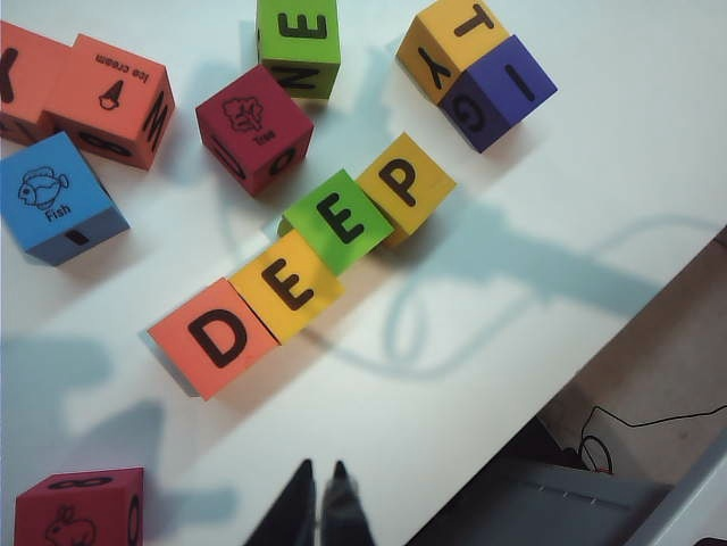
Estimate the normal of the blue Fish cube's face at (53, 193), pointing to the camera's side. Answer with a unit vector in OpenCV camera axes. [0.22, -0.14, -0.96]
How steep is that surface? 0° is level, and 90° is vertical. 1 degree
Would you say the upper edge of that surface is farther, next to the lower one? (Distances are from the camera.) yes
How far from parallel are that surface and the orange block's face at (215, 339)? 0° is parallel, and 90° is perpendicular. 0 degrees
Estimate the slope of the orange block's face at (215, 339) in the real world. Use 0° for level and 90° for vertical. 1 degree
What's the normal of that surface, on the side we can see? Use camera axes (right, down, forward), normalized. [0.22, -0.14, -0.96]
